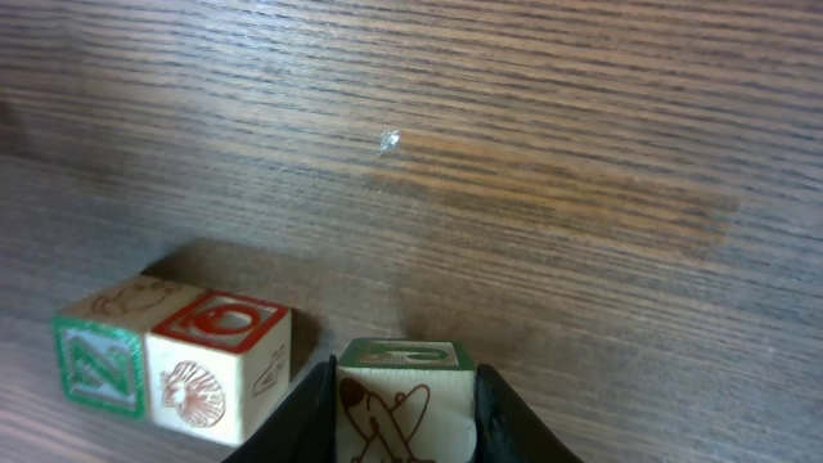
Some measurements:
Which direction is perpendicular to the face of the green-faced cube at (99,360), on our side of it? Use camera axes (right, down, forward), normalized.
(-0.22, 0.24, -0.95)
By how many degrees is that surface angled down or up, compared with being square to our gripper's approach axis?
10 degrees up
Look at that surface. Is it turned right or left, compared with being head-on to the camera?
left
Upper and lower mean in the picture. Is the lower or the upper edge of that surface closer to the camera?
upper
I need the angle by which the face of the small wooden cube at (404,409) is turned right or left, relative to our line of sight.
0 degrees
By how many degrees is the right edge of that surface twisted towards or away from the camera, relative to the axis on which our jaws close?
1 degree away
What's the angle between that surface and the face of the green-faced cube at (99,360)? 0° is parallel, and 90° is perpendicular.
17 degrees
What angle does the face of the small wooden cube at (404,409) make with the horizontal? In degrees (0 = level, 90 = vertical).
18 degrees
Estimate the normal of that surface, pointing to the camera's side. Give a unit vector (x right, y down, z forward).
(0.02, 0.06, -1.00)
